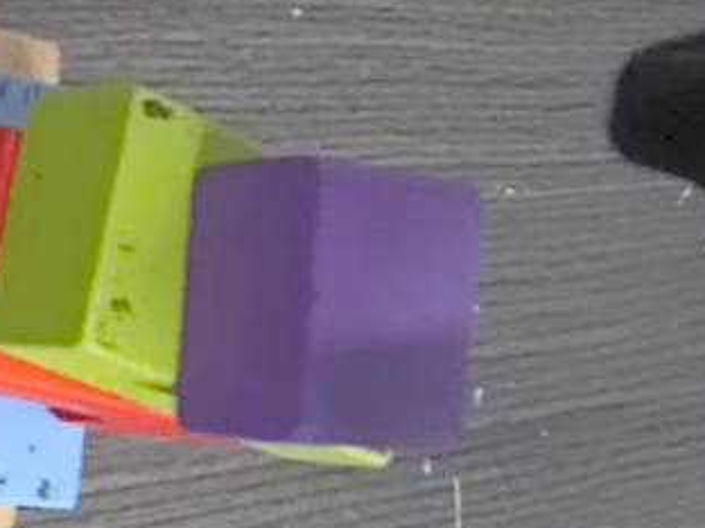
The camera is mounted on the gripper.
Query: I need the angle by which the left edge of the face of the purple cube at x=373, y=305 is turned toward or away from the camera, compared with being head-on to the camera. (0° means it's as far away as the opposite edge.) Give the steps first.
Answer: Normal (right, down, forward): [0.84, 0.01, -0.54]
Result: 58° toward the camera.
